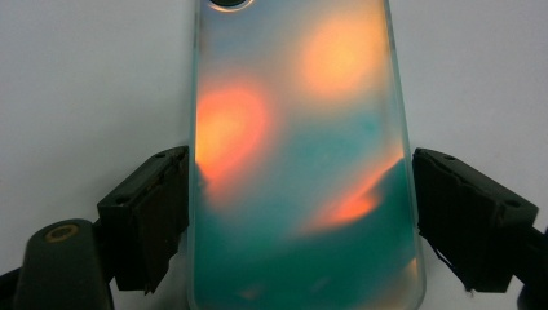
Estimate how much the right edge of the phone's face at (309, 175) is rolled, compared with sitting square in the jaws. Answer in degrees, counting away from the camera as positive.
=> -4
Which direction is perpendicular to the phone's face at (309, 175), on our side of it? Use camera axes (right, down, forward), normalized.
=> [-0.07, -0.17, -0.98]
